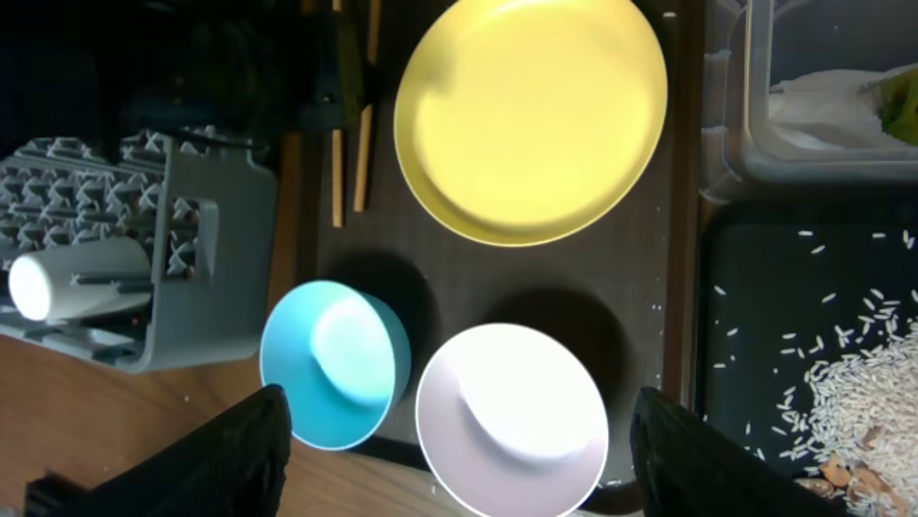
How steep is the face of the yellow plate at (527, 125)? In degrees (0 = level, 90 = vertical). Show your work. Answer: Normal (right, down, forward): (-0.38, -0.03, -0.92)
Up: (-0.38, -0.01, -0.92)
Result: 1°
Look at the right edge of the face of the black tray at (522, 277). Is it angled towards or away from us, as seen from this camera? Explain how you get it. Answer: Normal (right, down, forward): (-0.38, -0.03, -0.92)
Result: towards us
